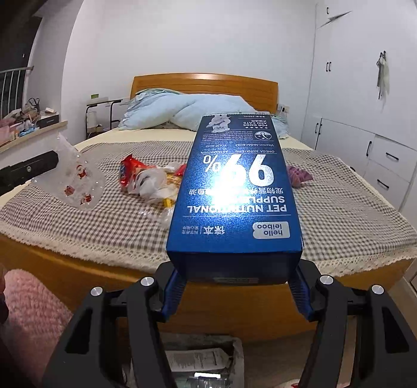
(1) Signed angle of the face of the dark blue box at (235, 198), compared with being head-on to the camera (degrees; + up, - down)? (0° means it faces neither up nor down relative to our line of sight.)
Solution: 38
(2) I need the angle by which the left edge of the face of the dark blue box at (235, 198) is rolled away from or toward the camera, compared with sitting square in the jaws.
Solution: Away by 2°
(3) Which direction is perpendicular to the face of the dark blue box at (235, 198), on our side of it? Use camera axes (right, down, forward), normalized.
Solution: [-0.16, -0.64, -0.75]
